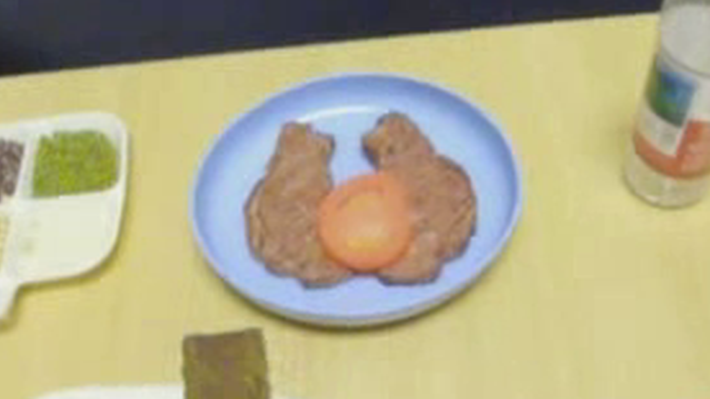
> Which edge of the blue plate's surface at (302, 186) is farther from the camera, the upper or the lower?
upper
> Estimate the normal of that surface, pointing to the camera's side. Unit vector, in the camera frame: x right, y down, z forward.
[-0.06, -0.59, -0.81]
